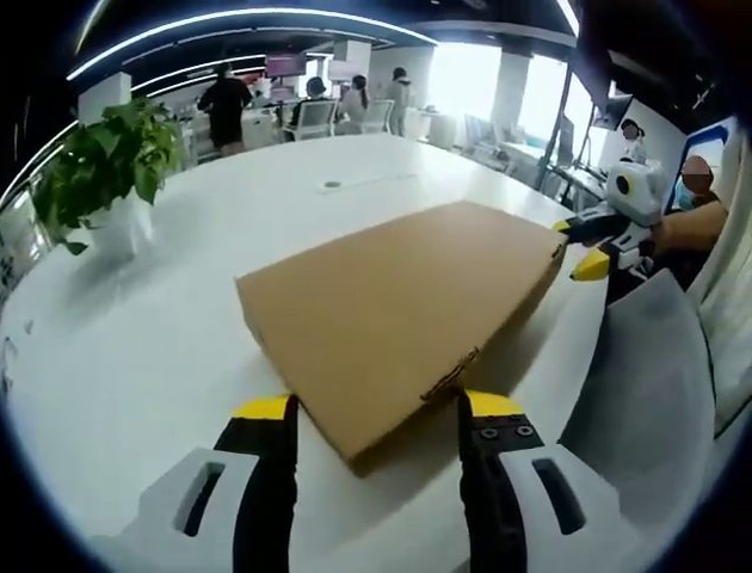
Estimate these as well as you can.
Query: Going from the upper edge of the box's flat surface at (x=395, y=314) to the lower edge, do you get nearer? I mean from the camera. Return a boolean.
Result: True
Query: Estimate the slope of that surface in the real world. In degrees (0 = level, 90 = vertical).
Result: 8°
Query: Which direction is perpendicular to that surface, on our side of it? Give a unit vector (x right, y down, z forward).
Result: [-0.02, -0.78, -0.62]
